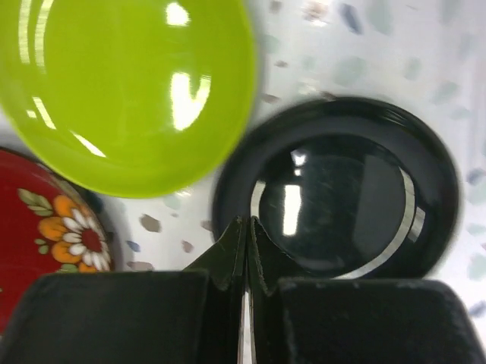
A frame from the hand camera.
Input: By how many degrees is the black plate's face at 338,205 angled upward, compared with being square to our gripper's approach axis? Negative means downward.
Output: 30
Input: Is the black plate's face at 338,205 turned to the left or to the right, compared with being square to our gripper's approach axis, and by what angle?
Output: to the left by 5°
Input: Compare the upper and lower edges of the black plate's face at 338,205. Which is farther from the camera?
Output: the lower edge
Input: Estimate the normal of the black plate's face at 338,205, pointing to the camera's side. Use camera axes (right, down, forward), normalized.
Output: x=-0.09, y=0.34, z=-0.94
